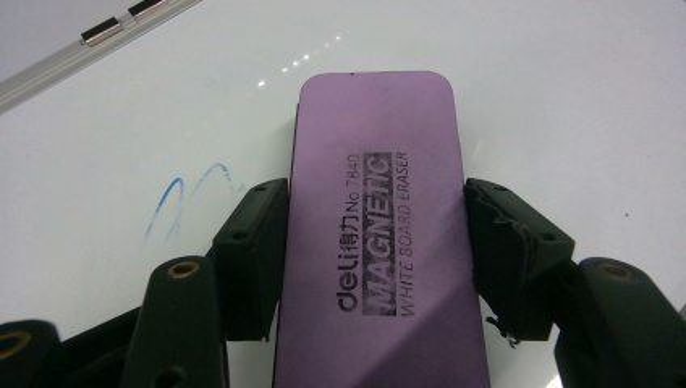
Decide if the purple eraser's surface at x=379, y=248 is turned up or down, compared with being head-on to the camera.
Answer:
up
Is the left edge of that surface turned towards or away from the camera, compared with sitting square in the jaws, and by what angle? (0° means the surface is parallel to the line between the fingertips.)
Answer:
away by 2 deg
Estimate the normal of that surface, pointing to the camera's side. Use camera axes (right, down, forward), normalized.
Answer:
(-0.04, -0.38, -0.92)
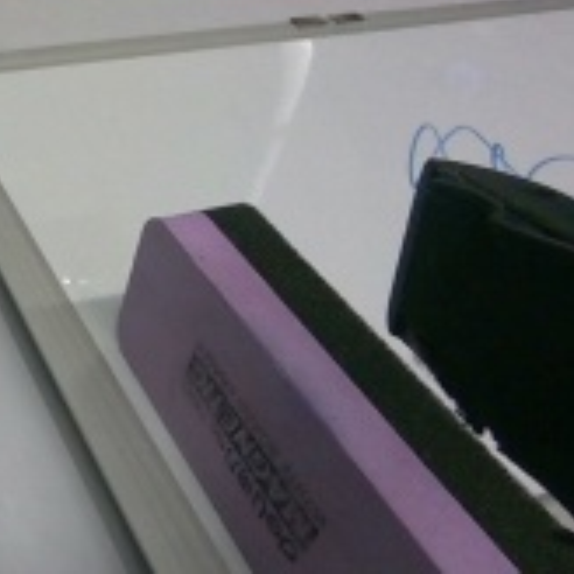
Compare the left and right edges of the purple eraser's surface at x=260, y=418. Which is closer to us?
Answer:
right
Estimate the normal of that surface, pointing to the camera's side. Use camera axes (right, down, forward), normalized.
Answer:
(-0.77, 0.16, -0.62)
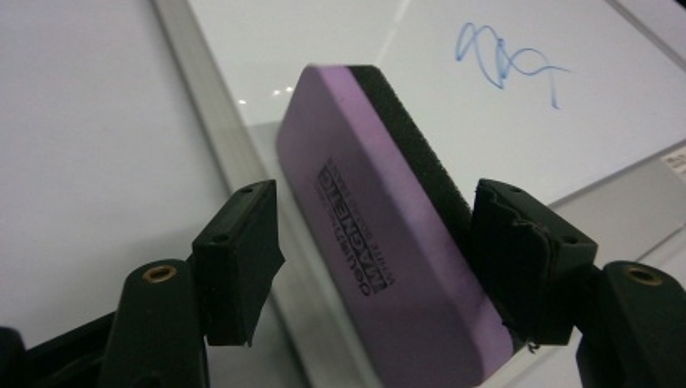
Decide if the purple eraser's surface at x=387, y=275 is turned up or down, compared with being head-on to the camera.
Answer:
down
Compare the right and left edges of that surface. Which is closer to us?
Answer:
right
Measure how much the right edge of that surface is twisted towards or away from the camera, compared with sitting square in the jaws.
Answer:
towards by 51 deg
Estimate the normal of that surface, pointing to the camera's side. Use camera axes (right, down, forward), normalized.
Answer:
(-0.77, 0.17, -0.61)
